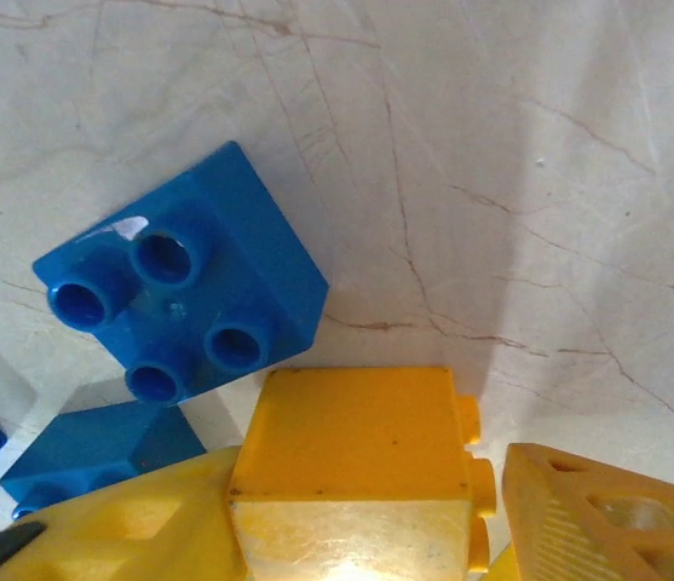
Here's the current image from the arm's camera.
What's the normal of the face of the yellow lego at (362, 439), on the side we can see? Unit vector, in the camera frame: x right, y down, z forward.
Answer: x=-0.10, y=-0.87, z=-0.48
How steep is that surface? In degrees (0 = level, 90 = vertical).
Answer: 90 degrees
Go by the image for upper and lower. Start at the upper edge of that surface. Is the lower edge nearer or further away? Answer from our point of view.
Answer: nearer
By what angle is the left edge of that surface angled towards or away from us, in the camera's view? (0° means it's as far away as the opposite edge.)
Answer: 6 degrees away
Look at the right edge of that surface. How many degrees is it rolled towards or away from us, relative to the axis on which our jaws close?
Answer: 3 degrees towards
